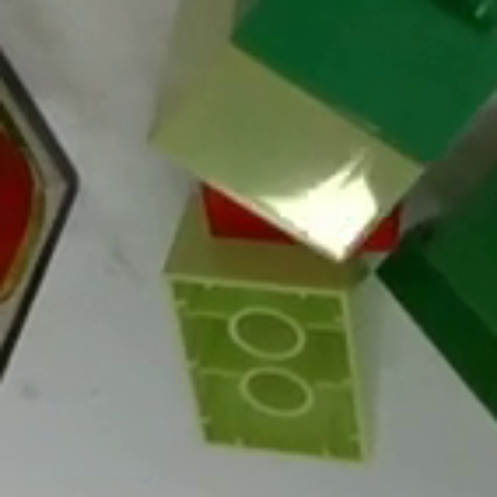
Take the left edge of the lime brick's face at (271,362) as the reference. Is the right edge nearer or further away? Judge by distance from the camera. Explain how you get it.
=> Normal (right, down, forward): (-0.18, 0.74, -0.65)
Result: nearer
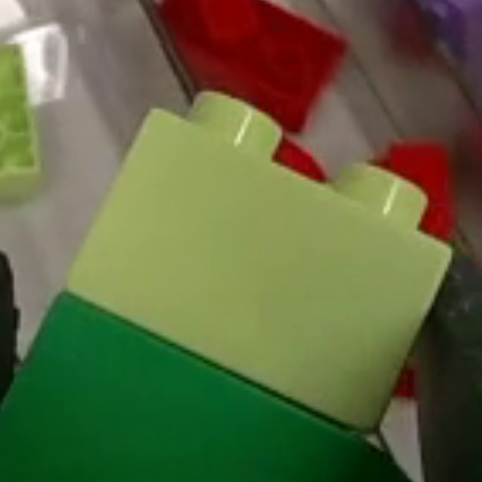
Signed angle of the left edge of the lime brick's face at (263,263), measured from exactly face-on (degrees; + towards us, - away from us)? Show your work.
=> Normal (right, down, forward): (0.06, -0.15, -0.99)
Result: 5
